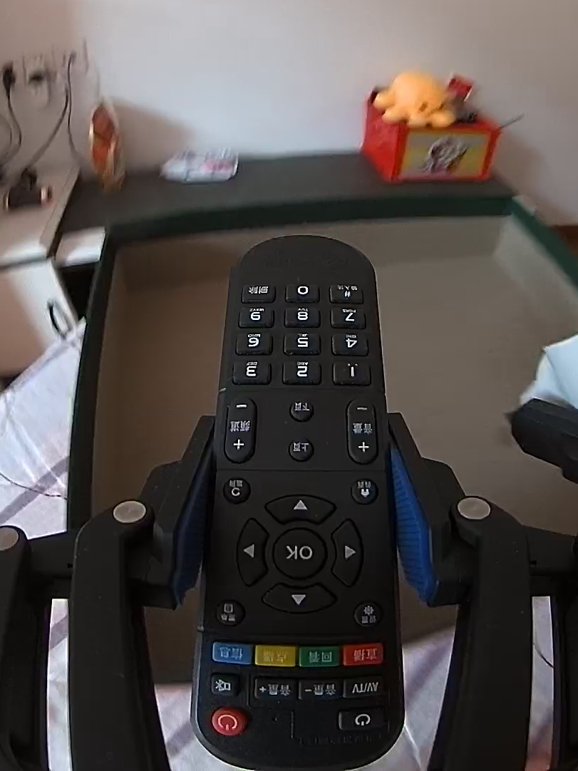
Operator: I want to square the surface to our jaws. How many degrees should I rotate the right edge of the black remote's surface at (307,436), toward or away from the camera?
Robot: 0 degrees
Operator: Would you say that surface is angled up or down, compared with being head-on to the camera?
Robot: up
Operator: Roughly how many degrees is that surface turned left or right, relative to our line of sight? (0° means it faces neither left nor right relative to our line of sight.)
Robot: right by 3 degrees
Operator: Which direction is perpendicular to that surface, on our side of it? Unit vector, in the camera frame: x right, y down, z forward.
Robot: (0.01, -0.49, -0.87)
